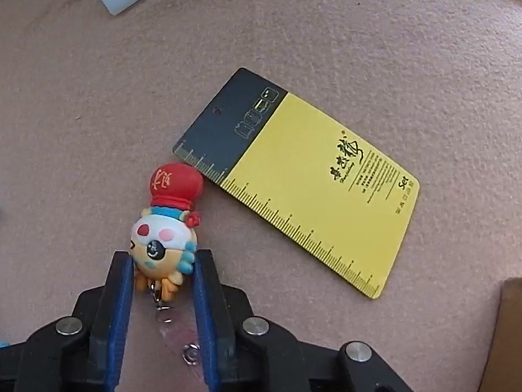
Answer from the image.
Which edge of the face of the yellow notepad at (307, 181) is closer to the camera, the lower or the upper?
lower
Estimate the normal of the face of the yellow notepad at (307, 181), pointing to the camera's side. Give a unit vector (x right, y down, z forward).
x=-0.02, y=-0.15, z=-0.99
